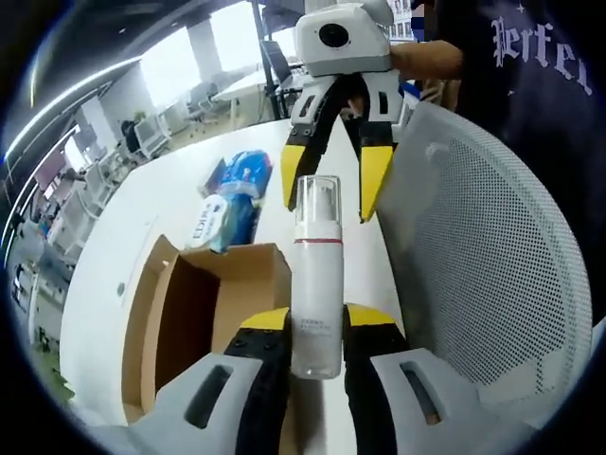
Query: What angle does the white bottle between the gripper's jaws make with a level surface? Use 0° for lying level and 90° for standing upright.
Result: 21 deg
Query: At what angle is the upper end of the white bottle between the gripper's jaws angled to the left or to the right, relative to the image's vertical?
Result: 0 deg
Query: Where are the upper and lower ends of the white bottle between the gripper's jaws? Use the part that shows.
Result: (318,175) and (318,378)
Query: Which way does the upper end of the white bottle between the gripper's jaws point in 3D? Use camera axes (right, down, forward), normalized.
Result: [0.02, -0.96, 0.29]
